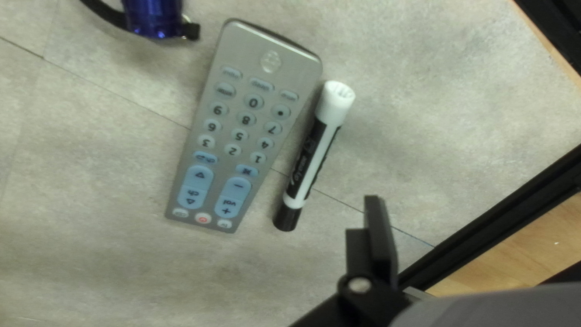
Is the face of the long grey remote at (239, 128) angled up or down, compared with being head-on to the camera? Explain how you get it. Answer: Normal (right, down, forward): x=-0.06, y=0.69, z=-0.72
Result: Down
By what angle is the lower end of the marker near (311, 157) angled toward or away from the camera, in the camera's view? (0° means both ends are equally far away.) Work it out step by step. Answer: Ends: lower (280, 229); upper (343, 83)
Axis, upper to lower (right, down, forward): x=-0.27, y=0.71, z=0.65
Result: 40 degrees away
